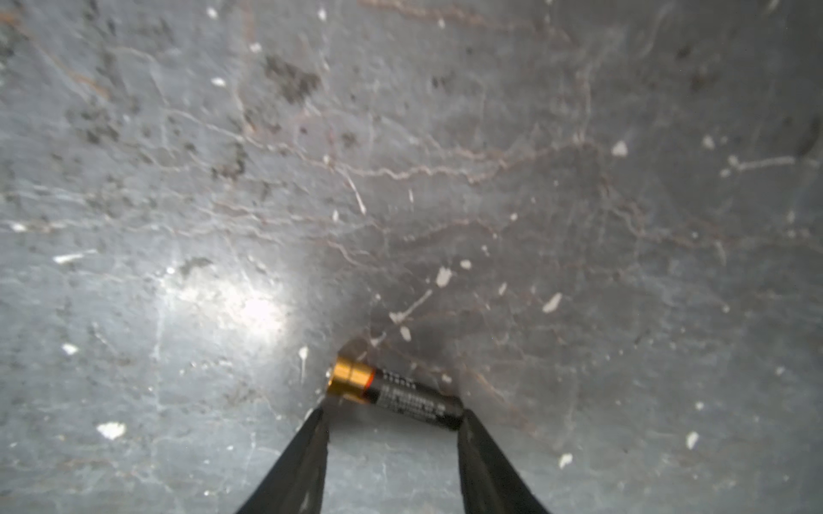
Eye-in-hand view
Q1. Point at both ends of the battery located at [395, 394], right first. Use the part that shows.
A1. [462, 417] and [331, 371]

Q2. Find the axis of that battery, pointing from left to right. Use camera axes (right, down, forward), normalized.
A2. [0.91, 0.36, 0.18]

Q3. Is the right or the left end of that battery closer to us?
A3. Left.

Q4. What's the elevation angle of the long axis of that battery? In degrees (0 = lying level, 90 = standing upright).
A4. 2°.

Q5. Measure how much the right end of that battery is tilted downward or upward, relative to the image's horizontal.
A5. 19° down.

